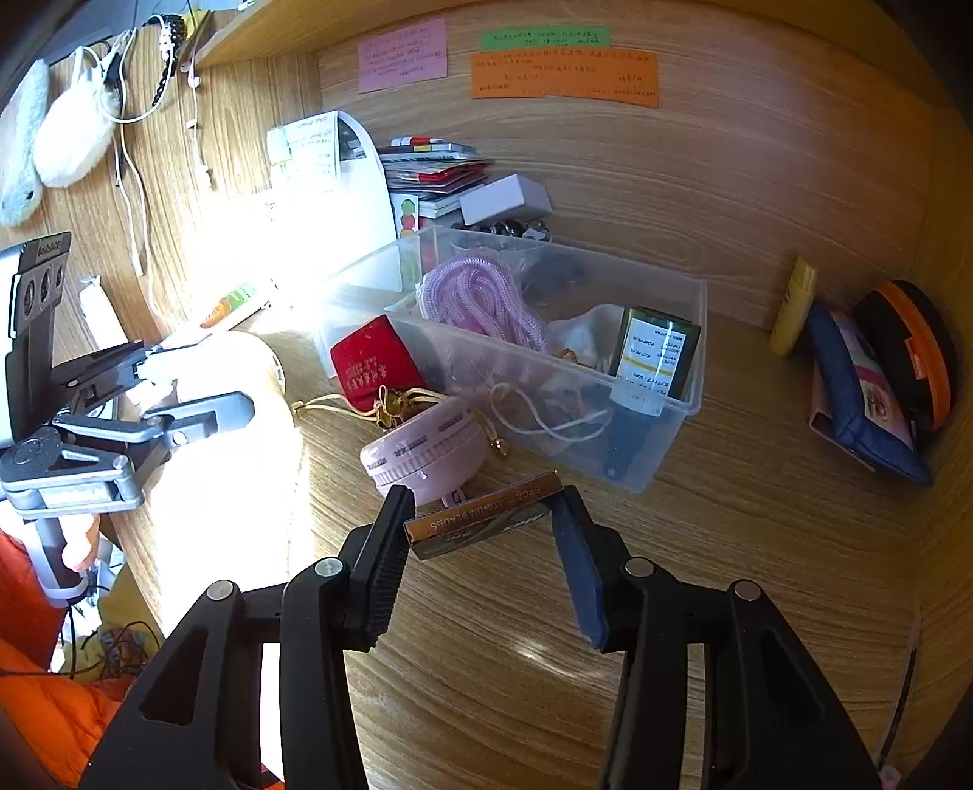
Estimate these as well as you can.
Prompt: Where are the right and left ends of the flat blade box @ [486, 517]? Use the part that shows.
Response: [563, 485] and [409, 545]

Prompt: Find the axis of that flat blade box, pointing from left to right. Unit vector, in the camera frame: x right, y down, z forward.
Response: x=0.91, y=-0.29, z=0.28

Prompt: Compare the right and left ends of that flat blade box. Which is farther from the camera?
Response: The right end

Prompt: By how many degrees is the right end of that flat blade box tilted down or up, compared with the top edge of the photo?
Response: Up by 21°

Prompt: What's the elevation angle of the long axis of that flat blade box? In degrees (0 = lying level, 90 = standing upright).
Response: 0°

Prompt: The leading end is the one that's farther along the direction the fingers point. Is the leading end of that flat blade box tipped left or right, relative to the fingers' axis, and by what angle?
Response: Right by 70°

